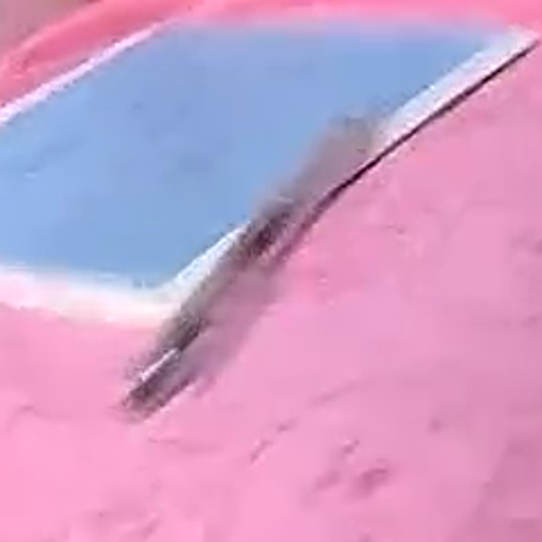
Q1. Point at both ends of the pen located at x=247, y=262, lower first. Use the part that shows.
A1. x=129, y=409 and x=371, y=120

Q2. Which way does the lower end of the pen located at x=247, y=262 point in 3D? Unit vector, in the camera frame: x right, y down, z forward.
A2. (-0.43, 0.47, -0.77)

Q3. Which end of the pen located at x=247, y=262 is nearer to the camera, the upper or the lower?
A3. lower

